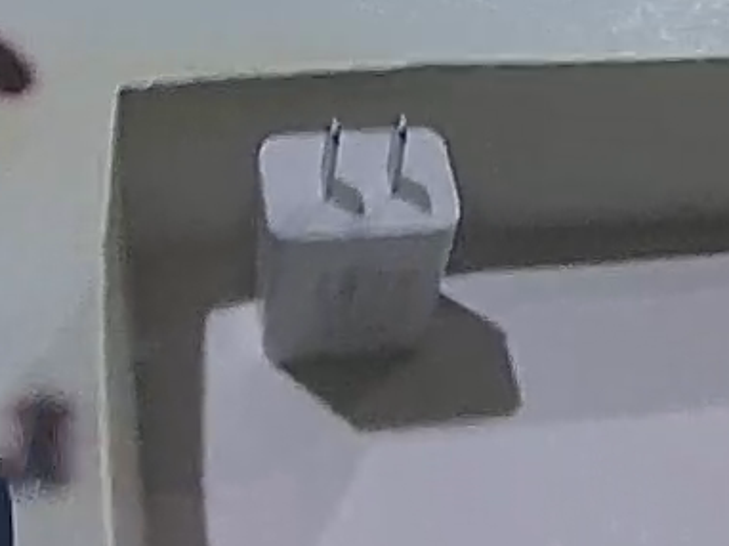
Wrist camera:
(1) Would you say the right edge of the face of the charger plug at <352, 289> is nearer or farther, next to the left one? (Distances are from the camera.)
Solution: Farther.
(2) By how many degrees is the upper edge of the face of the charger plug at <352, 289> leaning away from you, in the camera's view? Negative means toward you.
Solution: -57
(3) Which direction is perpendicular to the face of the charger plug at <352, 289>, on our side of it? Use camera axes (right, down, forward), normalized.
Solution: x=0.16, y=0.82, z=-0.55
